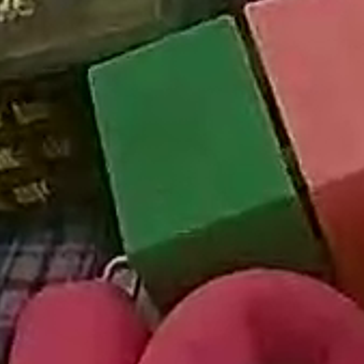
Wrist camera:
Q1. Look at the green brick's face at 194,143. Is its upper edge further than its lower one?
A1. Yes

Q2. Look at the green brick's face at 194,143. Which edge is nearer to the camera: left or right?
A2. Right

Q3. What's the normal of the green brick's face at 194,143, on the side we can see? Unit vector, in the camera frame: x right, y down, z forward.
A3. x=-0.32, y=-0.62, z=-0.72

